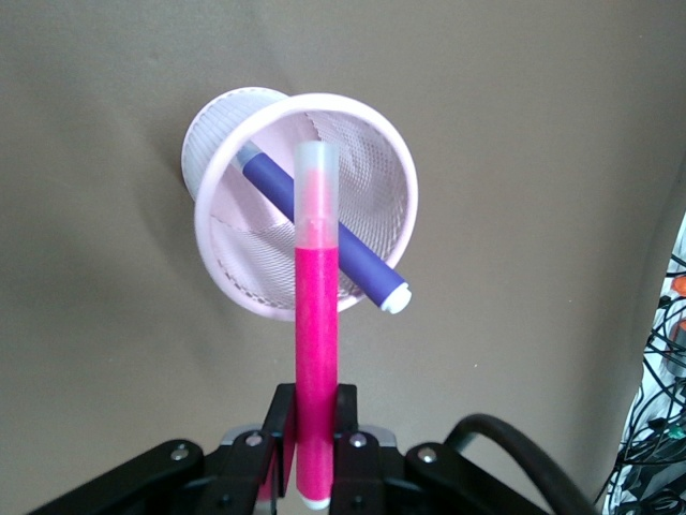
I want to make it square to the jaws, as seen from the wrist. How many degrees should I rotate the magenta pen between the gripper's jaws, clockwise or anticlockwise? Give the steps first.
Ends: upper column 316, row 142; lower column 314, row 509
Axis, lower to upper (right, down, forward): x=0.01, y=-1.00, z=-0.07
Fingers: x=0.00, y=-0.11, z=0.99
Result: Turn it 1 degree anticlockwise.

